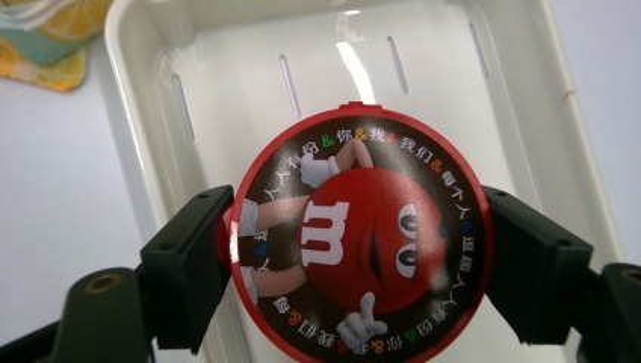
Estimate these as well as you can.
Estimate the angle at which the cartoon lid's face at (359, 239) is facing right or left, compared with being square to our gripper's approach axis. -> right by 1 degree
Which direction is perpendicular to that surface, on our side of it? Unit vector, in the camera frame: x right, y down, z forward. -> x=0.02, y=-0.03, z=-1.00
